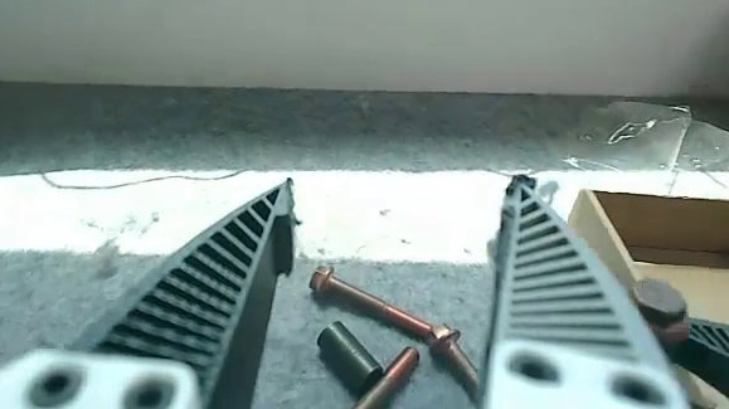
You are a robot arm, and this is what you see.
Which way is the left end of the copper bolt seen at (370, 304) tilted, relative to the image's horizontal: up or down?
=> up
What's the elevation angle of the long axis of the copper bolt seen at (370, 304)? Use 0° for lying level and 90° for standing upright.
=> 6°
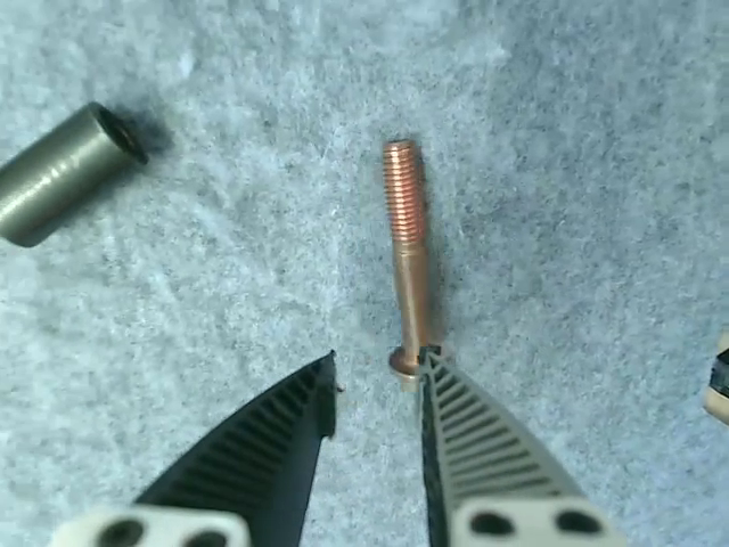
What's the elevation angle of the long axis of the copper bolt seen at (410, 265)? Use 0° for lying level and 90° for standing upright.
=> 2°
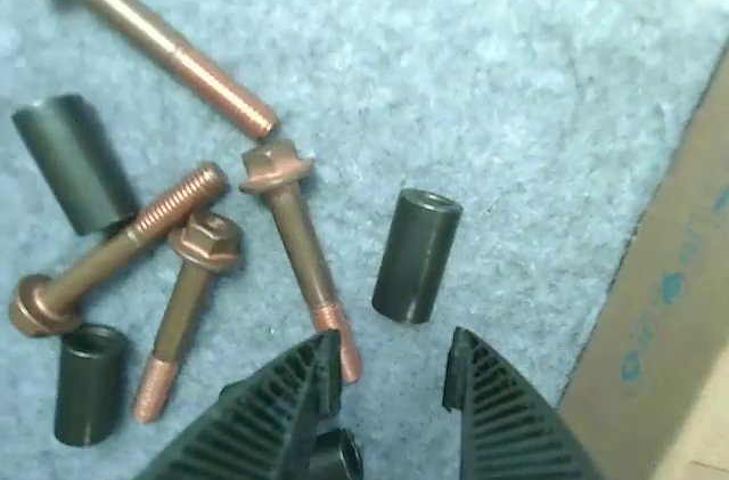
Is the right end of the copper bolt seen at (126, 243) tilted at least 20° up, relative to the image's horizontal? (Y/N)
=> Y
